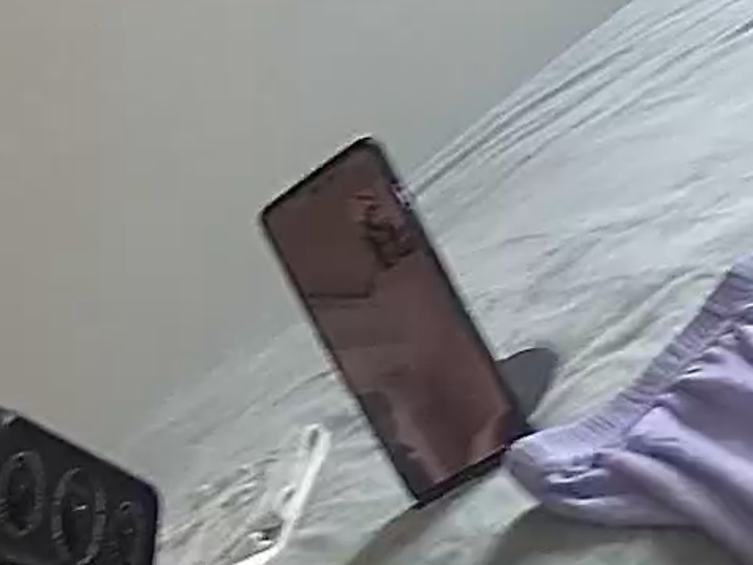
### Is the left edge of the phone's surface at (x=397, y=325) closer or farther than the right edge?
Farther.

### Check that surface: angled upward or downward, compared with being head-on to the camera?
Down.

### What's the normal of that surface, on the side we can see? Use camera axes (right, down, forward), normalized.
x=-0.45, y=0.18, z=-0.88

